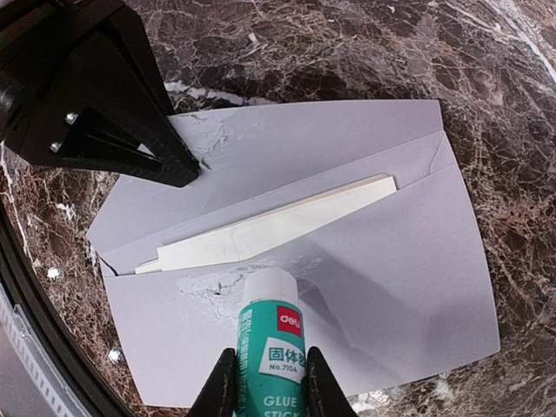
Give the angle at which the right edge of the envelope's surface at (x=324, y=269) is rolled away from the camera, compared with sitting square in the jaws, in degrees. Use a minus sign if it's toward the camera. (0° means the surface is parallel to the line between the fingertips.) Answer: -16
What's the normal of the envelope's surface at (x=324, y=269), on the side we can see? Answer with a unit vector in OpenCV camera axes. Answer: [-0.26, -0.01, -0.97]
